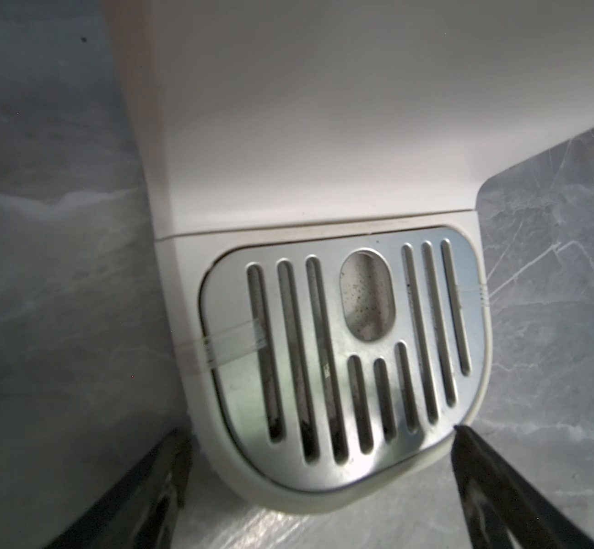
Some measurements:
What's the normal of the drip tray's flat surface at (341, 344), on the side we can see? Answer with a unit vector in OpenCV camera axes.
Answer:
x=0.30, y=-0.15, z=-0.94
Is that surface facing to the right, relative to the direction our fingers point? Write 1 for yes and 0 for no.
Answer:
1
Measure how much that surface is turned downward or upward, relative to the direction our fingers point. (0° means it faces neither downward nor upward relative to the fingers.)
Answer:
37 deg up
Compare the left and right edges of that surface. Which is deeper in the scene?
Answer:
right
